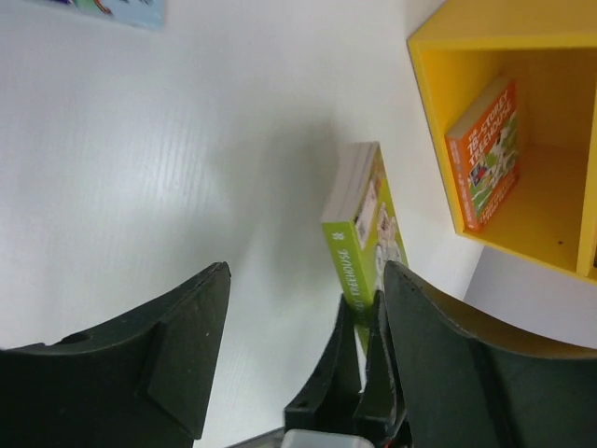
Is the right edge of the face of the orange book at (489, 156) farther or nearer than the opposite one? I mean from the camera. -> Farther.
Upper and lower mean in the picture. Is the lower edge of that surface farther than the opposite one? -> Yes.
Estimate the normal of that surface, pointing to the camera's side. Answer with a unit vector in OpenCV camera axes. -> x=0.60, y=0.32, z=-0.73
